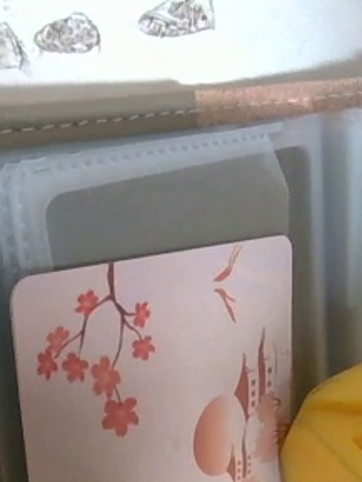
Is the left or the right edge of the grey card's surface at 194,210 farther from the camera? The right edge
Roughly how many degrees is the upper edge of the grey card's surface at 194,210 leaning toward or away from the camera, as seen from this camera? 6° away from the camera
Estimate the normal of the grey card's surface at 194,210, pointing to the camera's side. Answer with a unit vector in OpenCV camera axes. [0.69, -0.04, -0.72]
